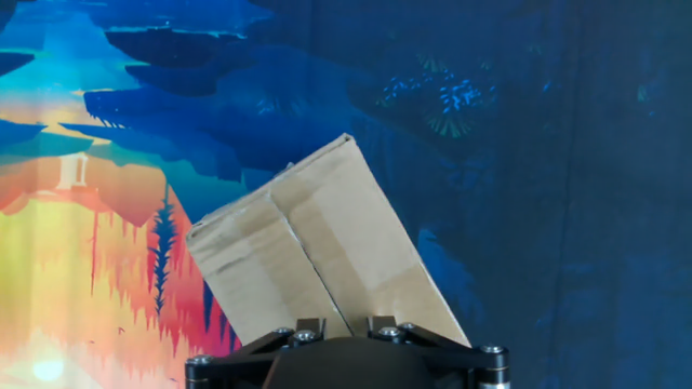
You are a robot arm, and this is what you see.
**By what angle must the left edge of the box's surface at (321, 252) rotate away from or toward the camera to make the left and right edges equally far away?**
turn it toward the camera by 3 degrees

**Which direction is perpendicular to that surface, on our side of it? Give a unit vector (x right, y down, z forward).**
x=0.00, y=0.04, z=-1.00

